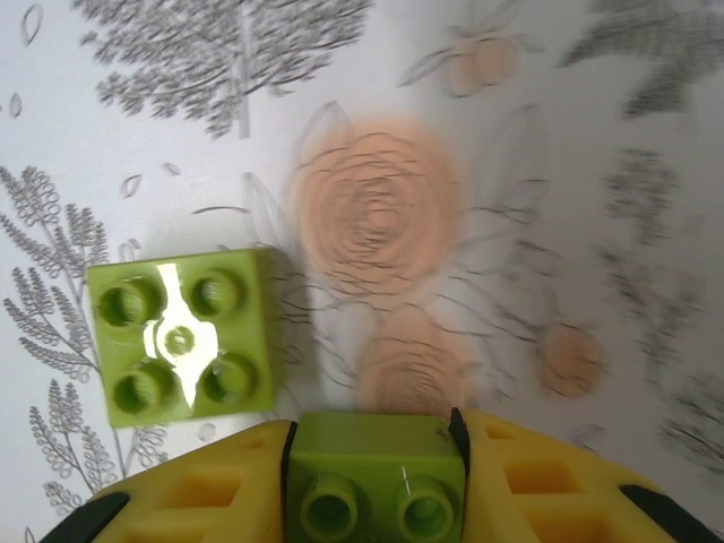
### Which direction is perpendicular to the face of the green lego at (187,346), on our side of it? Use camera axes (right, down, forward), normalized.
[0.16, 0.05, -0.99]

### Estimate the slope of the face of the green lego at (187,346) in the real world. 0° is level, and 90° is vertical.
7 degrees.

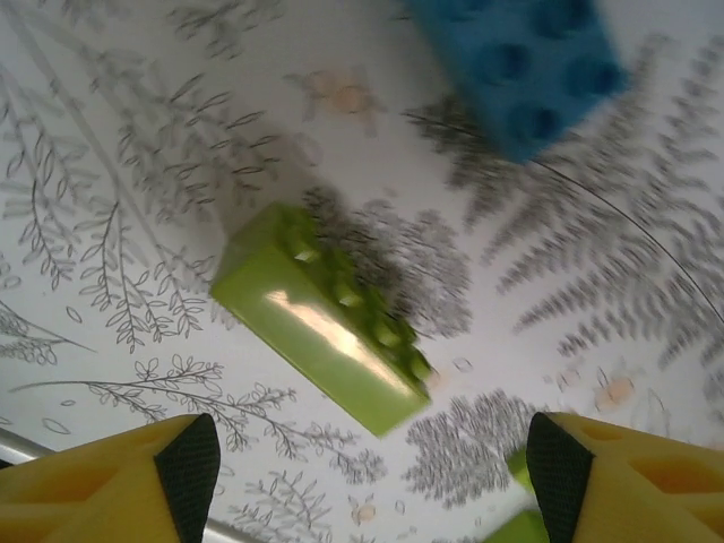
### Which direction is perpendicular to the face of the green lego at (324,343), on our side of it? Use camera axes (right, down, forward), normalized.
[0.15, 0.43, -0.89]

